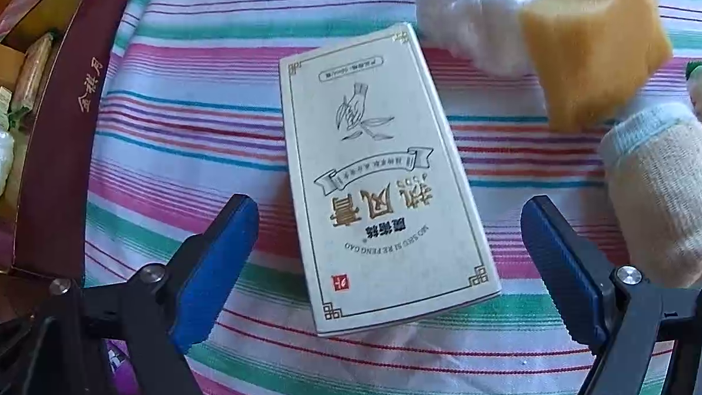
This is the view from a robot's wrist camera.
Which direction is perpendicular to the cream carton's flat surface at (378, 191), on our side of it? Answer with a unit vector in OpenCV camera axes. [-0.26, -0.25, -0.93]
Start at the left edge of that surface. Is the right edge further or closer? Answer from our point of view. Closer.
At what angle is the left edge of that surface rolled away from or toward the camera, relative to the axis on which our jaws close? 10 deg away.
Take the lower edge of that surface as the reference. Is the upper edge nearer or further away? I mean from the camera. Further away.
